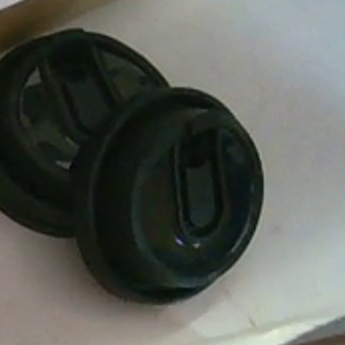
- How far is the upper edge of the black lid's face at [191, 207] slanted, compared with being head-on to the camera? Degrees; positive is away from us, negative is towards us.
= -4
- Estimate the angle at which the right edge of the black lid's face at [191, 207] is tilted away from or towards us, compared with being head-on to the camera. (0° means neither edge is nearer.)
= 45 degrees away
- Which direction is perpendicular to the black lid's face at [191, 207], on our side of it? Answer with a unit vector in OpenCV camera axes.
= x=0.69, y=0.01, z=-0.73
